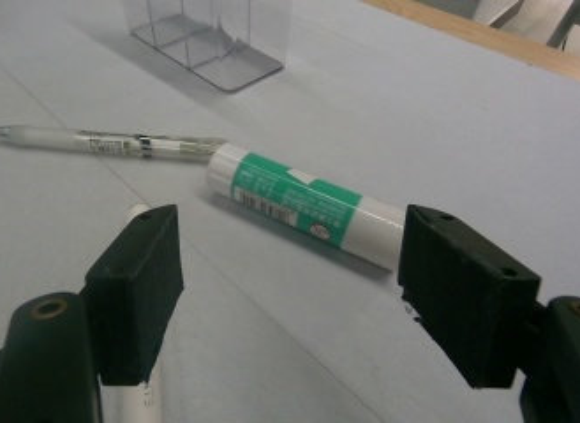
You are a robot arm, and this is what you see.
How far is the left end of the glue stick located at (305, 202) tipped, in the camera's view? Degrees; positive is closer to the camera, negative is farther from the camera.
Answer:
-12
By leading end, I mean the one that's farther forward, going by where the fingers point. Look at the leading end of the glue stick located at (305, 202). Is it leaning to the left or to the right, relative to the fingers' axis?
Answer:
to the left
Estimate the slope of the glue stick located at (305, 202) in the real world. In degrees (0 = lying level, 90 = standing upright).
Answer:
1 degree
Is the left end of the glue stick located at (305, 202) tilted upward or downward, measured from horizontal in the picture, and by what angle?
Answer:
upward by 23 degrees
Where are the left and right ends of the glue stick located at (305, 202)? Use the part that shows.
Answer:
(210, 161) and (405, 245)
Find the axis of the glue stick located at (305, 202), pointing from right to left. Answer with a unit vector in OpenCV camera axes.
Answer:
(-0.89, -0.40, 0.22)
